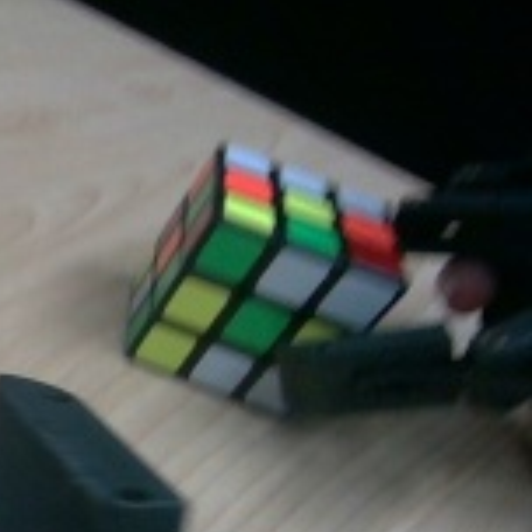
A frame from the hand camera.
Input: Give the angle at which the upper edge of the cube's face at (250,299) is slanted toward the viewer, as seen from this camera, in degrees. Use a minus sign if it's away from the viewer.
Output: 31
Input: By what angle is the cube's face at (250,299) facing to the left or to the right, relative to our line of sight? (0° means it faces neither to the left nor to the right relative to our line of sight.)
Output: 3° right
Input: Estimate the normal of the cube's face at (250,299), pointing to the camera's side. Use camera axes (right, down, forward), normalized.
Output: (0.07, 0.48, -0.88)
